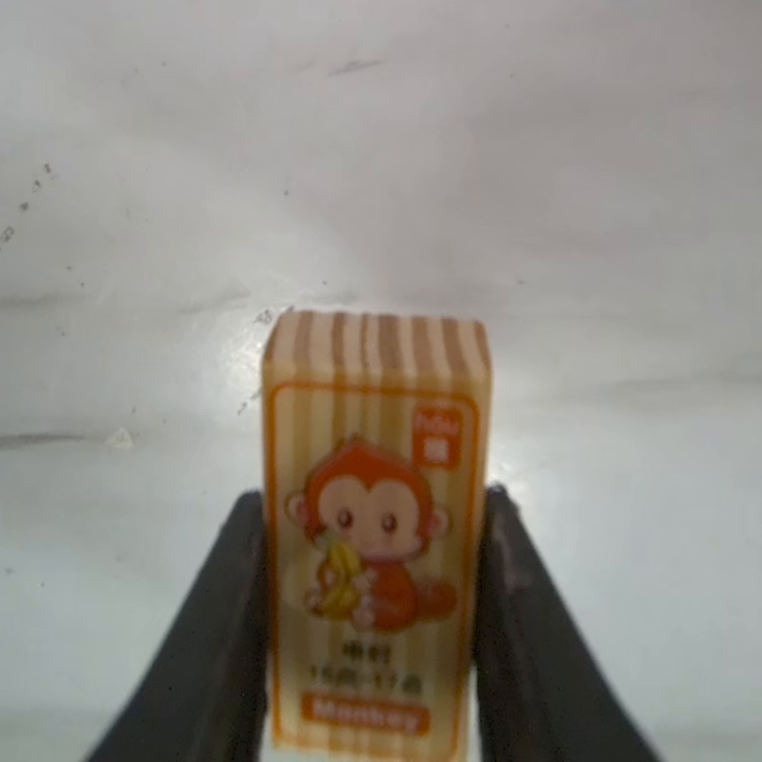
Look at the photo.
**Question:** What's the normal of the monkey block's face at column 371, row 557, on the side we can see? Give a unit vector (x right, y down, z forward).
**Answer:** (-0.05, 0.45, -0.89)

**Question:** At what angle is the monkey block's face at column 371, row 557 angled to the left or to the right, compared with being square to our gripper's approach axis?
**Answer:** 5 degrees to the left

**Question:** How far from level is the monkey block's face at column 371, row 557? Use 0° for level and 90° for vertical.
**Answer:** 1 degree

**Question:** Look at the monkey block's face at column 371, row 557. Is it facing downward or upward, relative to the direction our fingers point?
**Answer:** upward

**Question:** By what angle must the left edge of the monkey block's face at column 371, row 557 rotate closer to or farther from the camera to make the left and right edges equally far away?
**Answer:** turn it 5 degrees closer to the camera

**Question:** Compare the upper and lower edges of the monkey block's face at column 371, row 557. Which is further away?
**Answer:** the lower edge

